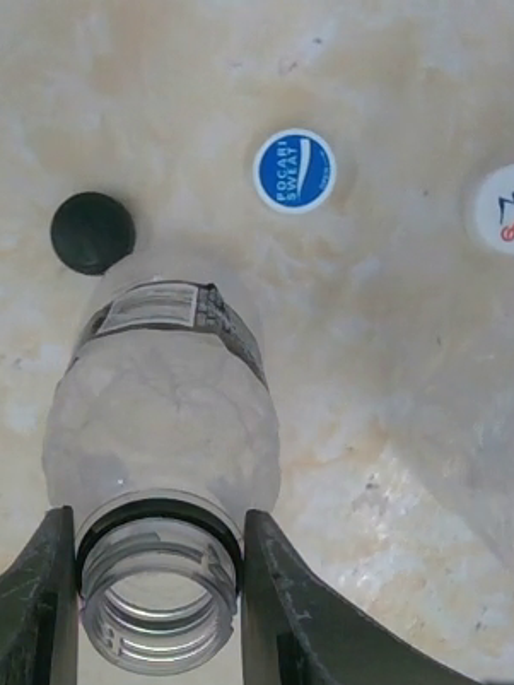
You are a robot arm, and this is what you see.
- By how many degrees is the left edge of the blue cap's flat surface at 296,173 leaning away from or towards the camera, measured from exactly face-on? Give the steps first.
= Normal (right, down, forward): [0.01, 0.07, -1.00]
Result: 4° towards the camera
